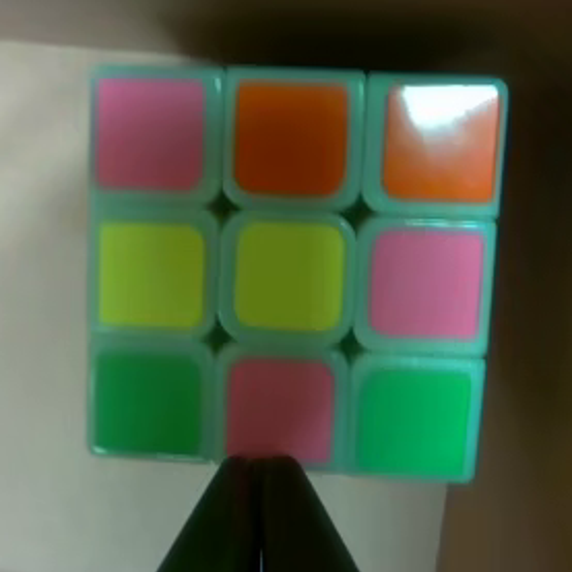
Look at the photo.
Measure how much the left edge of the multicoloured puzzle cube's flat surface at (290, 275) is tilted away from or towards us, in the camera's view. 0°.
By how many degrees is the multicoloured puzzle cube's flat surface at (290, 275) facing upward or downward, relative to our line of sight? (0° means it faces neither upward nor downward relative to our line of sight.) 10° downward.
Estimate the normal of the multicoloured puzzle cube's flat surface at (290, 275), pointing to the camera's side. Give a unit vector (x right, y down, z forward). x=0.00, y=0.19, z=-0.98
